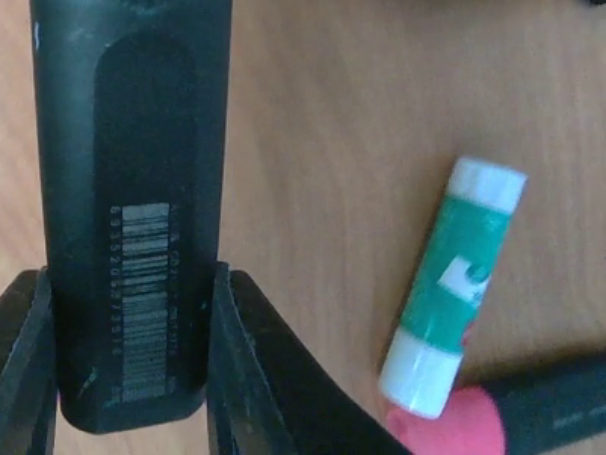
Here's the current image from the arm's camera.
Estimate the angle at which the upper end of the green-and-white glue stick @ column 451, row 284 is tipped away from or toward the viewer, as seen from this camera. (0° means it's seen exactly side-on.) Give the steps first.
Ends: upper column 493, row 164; lower column 406, row 409
Axis, lower to upper (right, down, forward): (0.34, -0.93, -0.13)
Result: 8° toward
